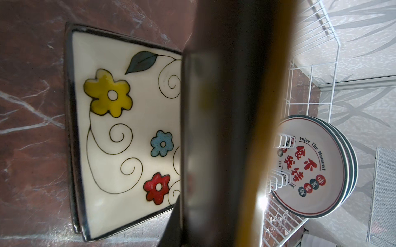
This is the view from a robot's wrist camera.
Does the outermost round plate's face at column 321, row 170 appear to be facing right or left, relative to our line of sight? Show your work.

Normal (right, down, forward): x=-0.96, y=-0.13, z=-0.24
Result: Left

